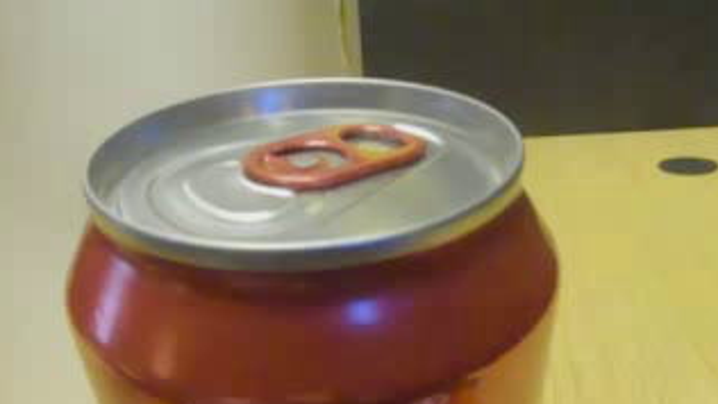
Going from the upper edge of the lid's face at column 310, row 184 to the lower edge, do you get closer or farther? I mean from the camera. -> Closer
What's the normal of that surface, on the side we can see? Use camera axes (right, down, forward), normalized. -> (-0.05, -0.86, -0.51)
